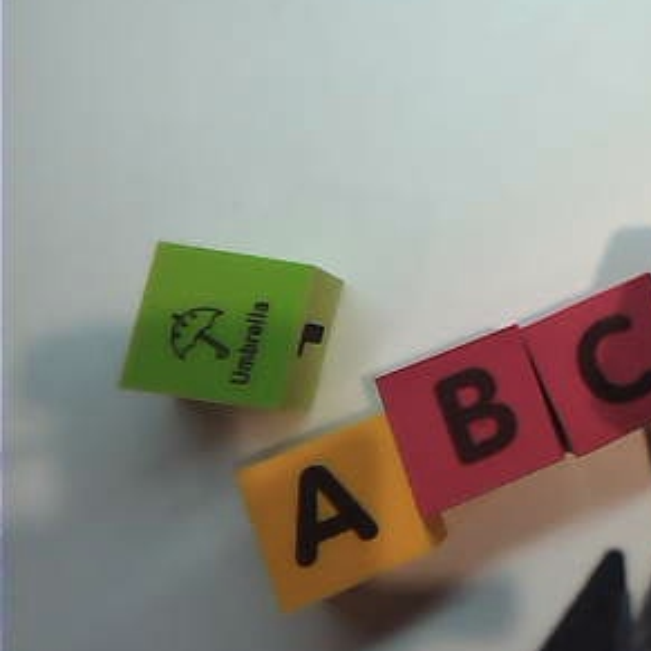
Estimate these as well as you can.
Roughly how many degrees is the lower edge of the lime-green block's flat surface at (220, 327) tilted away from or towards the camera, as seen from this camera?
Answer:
Towards by 5°
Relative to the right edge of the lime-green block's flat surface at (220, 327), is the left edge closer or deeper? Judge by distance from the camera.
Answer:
Deeper
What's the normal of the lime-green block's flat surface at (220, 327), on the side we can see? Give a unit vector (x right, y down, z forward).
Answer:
x=-0.21, y=-0.08, z=-0.98
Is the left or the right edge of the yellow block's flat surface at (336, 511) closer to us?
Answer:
Right
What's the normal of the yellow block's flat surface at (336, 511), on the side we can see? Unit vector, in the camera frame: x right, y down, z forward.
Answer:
x=-0.22, y=-0.08, z=-0.97
